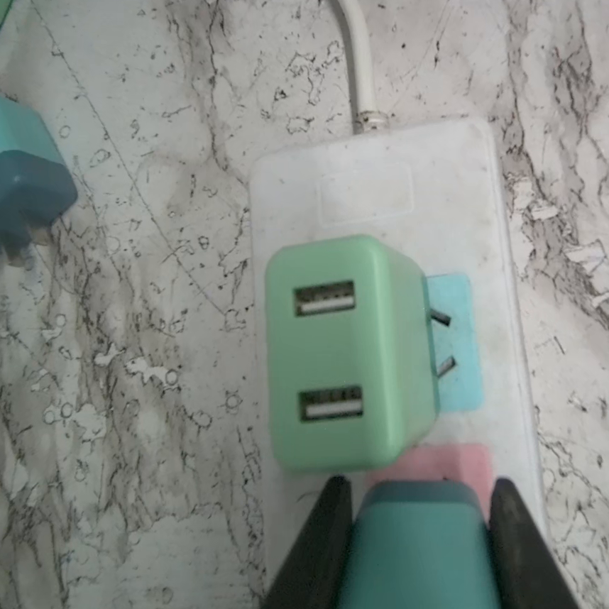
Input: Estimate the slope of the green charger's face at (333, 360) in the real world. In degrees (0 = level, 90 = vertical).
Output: 4°
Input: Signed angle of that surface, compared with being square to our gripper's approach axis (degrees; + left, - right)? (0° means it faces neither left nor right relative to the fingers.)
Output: 10
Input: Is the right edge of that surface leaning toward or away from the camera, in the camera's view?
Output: Toward
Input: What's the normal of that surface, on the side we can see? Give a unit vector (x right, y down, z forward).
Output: [-0.35, -0.04, -0.94]
